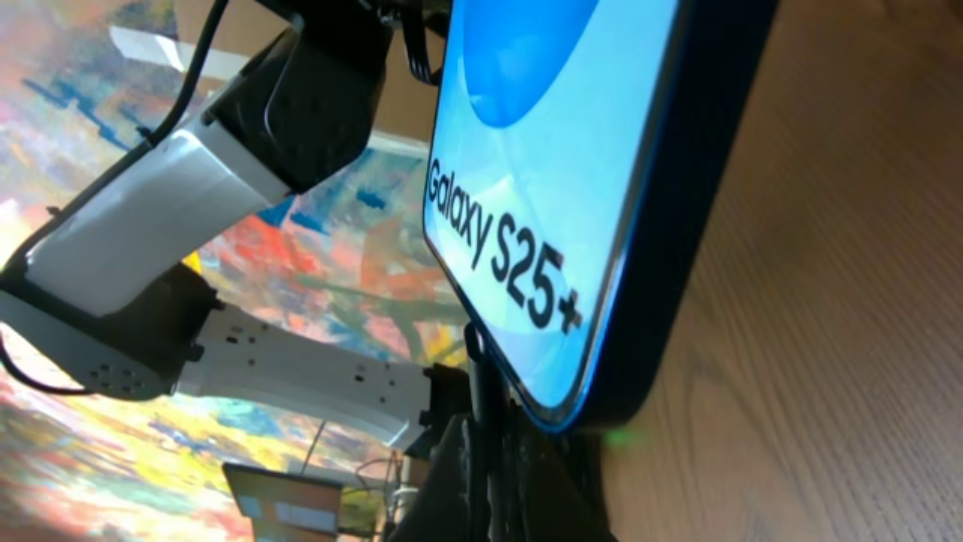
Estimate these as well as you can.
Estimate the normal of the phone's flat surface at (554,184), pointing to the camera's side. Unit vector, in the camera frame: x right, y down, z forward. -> x=-0.93, y=-0.10, z=-0.35
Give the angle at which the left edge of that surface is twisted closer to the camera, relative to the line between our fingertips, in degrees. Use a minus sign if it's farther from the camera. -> -69
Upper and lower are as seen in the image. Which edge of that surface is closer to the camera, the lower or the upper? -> lower
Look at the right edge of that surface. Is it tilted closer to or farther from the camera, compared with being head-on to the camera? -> closer
